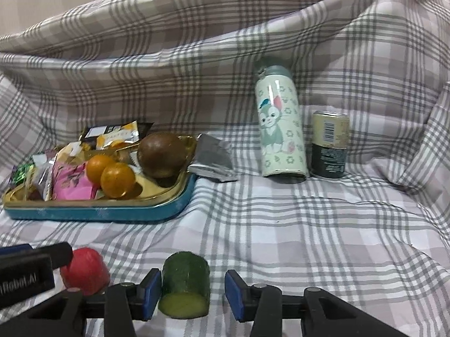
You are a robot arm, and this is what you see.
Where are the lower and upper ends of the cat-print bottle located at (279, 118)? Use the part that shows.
(283, 180) and (271, 57)
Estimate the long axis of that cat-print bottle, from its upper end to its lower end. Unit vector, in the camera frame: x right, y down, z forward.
(-0.01, 0.97, -0.25)
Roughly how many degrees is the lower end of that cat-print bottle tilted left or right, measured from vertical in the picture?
5° right
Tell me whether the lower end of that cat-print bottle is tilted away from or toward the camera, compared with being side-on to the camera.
toward the camera
